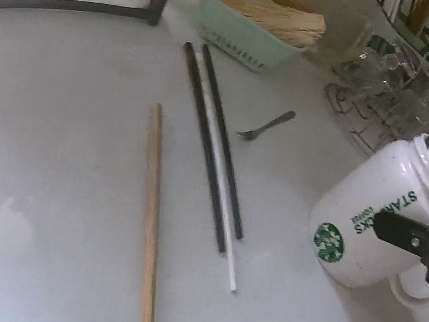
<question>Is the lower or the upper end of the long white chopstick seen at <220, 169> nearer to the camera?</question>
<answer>Lower.</answer>
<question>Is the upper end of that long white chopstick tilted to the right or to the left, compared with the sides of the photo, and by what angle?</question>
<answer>9° left.</answer>
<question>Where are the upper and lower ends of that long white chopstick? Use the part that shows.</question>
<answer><198, 48> and <234, 292></answer>
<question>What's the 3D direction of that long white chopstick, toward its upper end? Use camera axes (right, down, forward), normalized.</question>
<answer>(-0.10, -0.78, 0.62)</answer>
